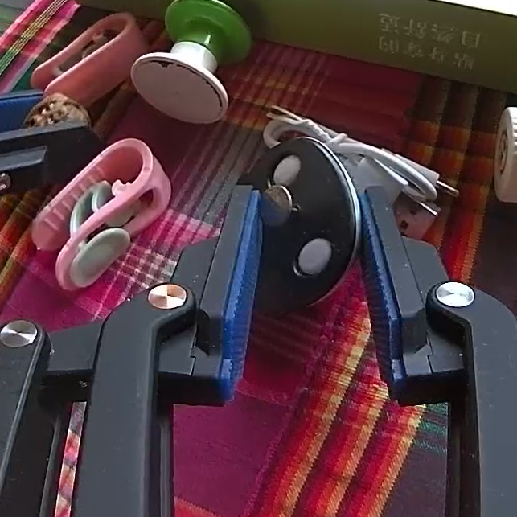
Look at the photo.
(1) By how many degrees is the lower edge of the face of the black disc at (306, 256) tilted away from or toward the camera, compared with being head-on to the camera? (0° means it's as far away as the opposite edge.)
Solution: 8 deg away from the camera
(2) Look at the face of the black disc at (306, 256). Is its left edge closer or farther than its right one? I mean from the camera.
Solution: farther
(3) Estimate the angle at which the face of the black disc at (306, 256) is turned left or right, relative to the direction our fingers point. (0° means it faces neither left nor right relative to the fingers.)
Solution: 31 deg left
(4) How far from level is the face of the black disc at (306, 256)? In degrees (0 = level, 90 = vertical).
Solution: 34 deg
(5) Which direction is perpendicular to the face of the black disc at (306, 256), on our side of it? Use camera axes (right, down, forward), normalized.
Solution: x=-0.54, y=0.12, z=-0.83
